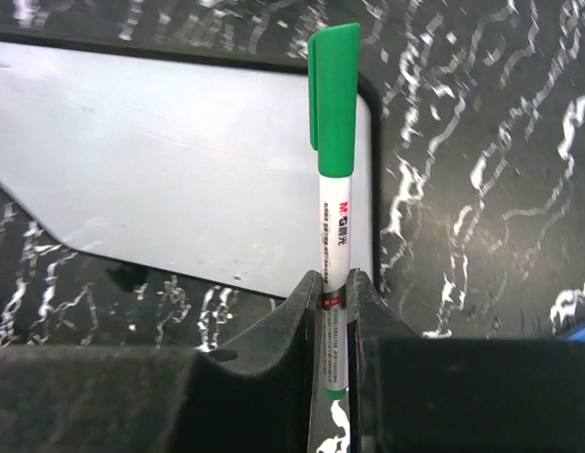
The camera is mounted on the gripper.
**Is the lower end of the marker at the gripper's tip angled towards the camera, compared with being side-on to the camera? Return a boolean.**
False

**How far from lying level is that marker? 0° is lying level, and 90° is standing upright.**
31 degrees.

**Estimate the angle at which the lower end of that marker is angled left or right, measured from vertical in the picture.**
Right by 1 degree.

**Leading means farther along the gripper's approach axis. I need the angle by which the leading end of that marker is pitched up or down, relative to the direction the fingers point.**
Up by 67 degrees.

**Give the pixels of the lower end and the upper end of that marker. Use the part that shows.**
(337, 399) and (331, 23)

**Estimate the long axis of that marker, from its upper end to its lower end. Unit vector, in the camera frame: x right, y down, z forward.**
[0.06, 0.89, 0.44]

